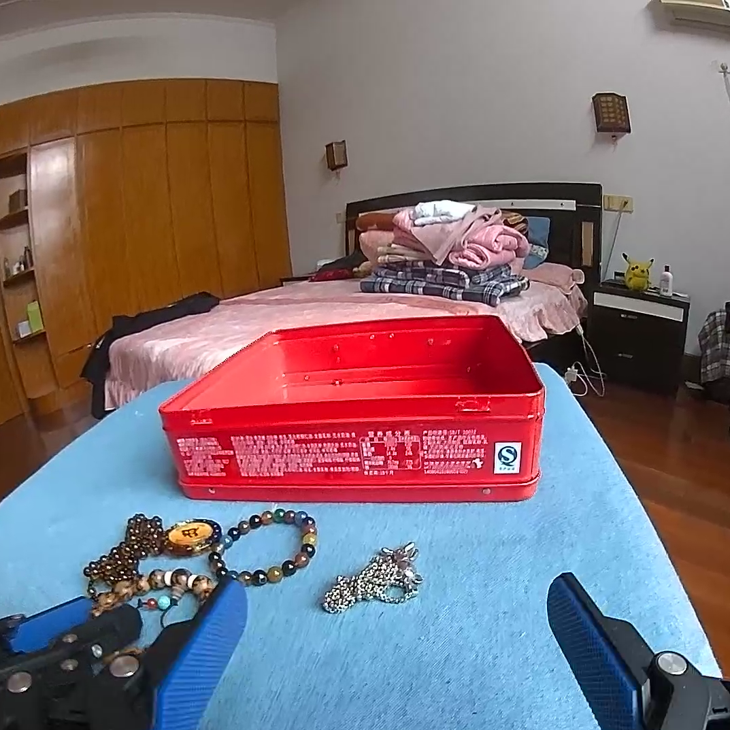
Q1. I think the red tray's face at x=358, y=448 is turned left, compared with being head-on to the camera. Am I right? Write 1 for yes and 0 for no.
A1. 1

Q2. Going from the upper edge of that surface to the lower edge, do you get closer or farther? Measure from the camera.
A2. Farther

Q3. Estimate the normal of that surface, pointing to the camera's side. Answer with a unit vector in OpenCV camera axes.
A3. x=-0.17, y=0.29, z=-0.94

